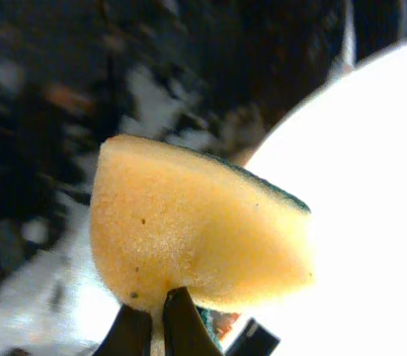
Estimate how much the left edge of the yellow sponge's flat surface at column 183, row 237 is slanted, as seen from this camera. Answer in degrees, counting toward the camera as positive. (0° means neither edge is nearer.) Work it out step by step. Normal (right, down, forward): x=0.14, y=0.02, z=-0.99
Result: 5
